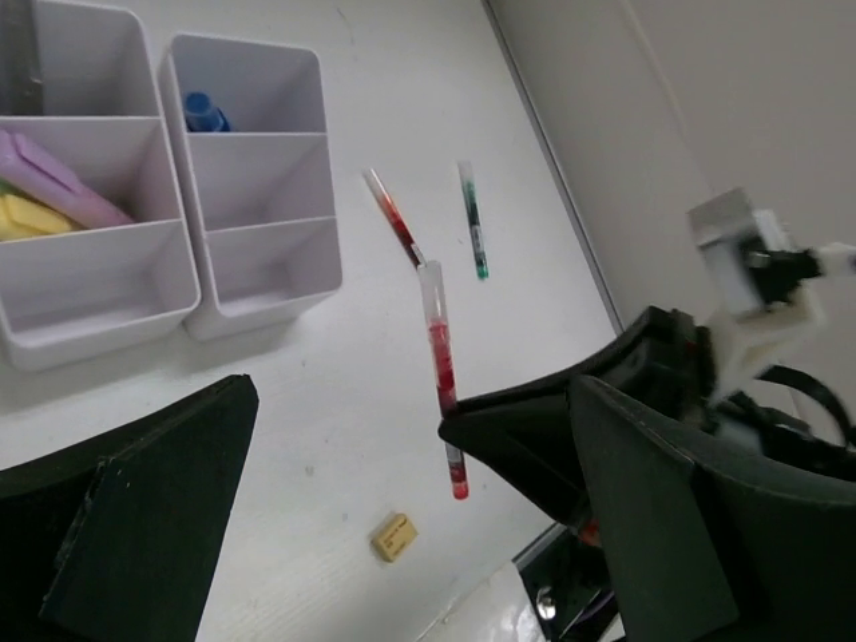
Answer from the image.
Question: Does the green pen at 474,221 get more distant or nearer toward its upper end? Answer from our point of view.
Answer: More distant.

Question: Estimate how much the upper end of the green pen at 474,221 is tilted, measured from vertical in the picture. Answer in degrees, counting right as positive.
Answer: -10

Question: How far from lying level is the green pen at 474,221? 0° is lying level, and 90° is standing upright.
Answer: 1 degree.

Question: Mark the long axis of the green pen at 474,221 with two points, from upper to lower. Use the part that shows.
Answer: 463,161 and 484,280

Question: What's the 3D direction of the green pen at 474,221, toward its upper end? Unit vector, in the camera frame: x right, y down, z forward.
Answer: x=-0.13, y=-0.96, z=0.26

